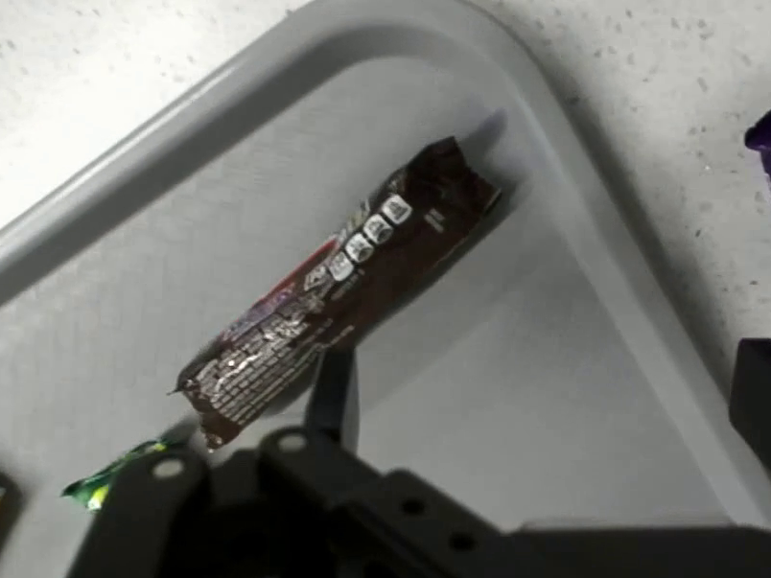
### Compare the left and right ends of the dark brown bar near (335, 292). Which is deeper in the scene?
The left end.

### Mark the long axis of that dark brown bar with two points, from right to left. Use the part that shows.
(479, 166) and (184, 423)

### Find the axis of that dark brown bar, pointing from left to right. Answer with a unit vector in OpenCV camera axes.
x=0.73, y=-0.62, z=-0.30

